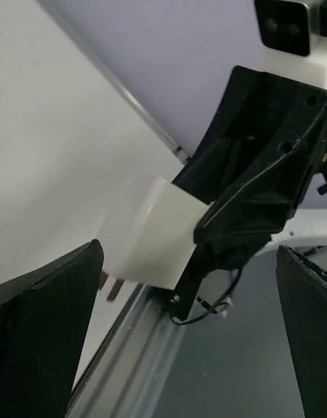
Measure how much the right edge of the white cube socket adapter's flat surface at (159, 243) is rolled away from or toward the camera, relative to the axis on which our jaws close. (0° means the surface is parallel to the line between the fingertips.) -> Away from the camera by 45 degrees.
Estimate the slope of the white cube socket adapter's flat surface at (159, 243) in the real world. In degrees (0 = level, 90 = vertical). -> 44 degrees.
